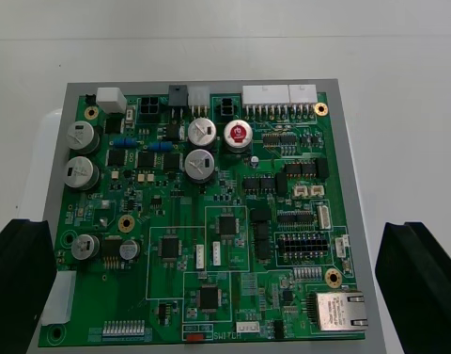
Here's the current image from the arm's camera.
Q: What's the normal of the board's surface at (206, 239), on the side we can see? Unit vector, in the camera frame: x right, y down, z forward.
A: (0.01, -0.15, -0.99)
